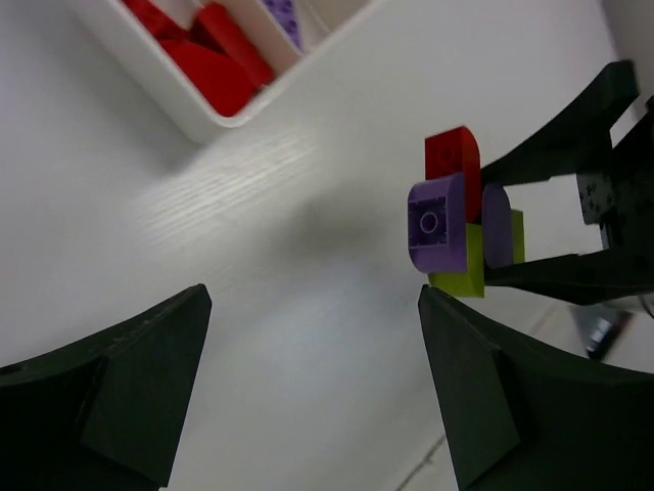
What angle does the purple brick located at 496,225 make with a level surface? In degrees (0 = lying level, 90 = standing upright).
3°
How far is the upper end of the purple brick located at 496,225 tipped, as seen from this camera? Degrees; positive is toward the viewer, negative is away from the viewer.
-7
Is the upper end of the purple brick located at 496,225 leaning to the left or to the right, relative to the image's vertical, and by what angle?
4° to the left
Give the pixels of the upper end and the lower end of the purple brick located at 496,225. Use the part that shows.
494,184 and 499,267
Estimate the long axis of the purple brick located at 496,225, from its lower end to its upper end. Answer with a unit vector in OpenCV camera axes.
x=-0.02, y=-1.00, z=0.09
